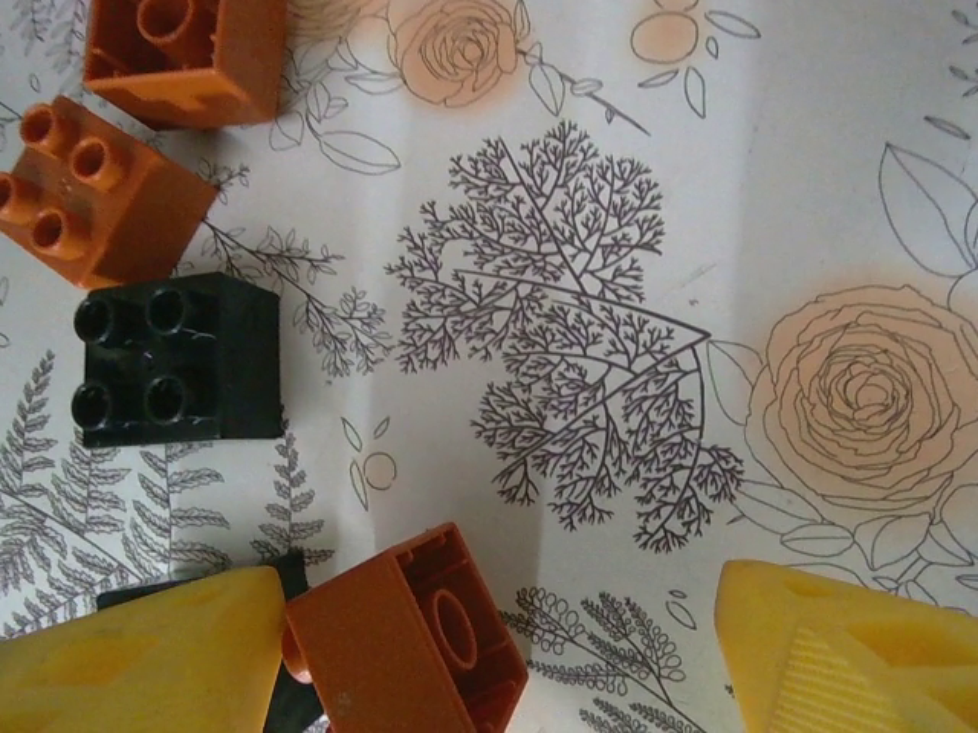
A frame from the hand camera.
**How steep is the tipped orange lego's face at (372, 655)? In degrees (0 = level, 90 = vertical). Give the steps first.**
Normal (right, down, forward): x=-0.22, y=-0.17, z=-0.96
Up: x=-0.23, y=-0.11, z=-0.97
Result: 3°

